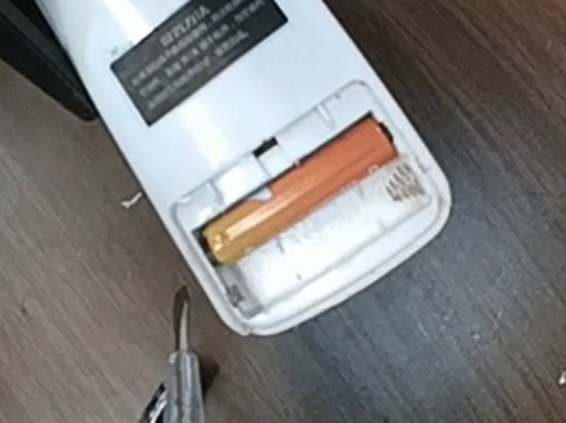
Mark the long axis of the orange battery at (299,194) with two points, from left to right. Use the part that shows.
(209,253) and (387,133)
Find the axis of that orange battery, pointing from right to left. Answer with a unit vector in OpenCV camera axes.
(-0.82, 0.55, 0.16)
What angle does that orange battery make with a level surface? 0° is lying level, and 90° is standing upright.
12 degrees
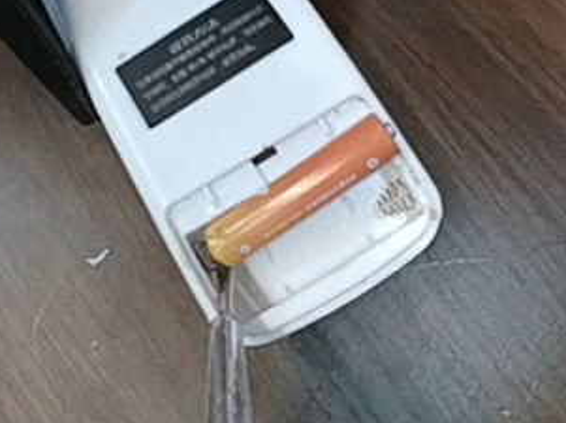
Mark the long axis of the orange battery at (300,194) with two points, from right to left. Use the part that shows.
(388,132) and (211,254)
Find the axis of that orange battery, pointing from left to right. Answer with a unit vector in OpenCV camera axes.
(0.82, -0.56, -0.09)
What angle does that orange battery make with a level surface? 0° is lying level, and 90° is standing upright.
8 degrees
